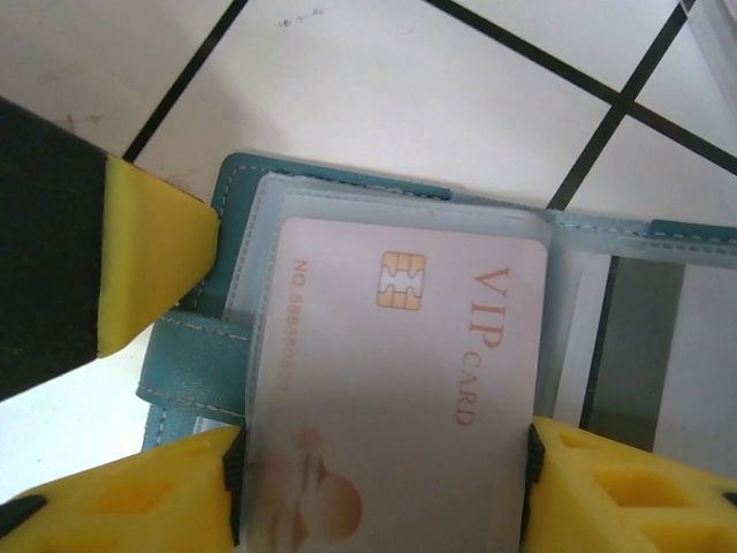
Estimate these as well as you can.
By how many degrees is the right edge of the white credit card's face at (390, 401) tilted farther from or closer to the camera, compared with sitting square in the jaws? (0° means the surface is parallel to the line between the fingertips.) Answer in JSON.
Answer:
{"direction": "closer", "degrees": 5}
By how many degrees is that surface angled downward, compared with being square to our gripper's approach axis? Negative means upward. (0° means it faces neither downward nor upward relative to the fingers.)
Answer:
-36
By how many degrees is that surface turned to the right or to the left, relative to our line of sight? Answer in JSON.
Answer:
{"direction": "left", "degrees": 4}
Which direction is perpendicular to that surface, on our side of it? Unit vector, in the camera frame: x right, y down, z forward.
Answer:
[-0.11, -0.17, -0.98]
